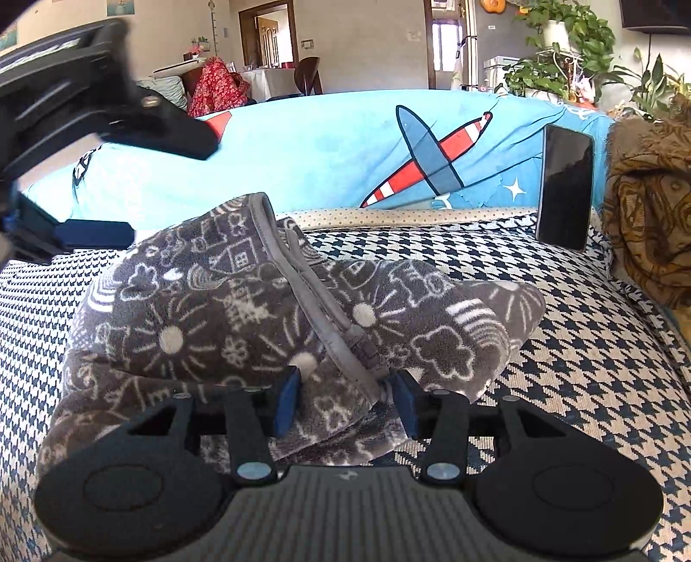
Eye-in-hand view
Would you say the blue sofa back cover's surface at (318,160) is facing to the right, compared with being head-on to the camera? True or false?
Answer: false
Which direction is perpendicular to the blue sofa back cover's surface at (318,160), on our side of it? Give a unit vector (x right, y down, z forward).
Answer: x=-0.14, y=0.29, z=-0.95
